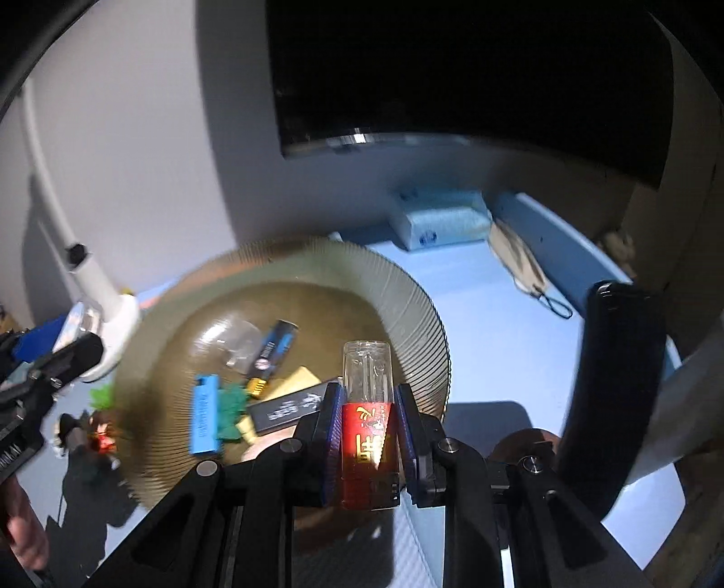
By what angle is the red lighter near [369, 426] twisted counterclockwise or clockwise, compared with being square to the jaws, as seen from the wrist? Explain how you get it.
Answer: Ends: upper [366, 341]; lower [371, 509]
Axis, lower to upper (right, down, forward): (-0.02, -0.84, 0.54)
Fingers: (0.01, -0.17, 0.99)
Result: 2° counterclockwise
